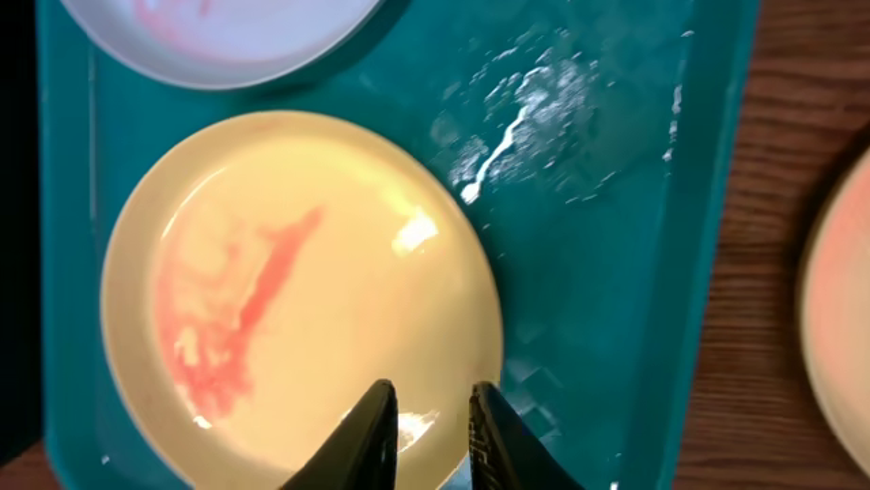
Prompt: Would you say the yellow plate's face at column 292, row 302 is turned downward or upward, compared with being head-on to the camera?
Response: down

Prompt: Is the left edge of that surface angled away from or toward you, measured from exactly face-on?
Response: away

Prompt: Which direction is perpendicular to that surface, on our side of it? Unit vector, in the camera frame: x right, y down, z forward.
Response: (-0.18, 0.13, -0.97)

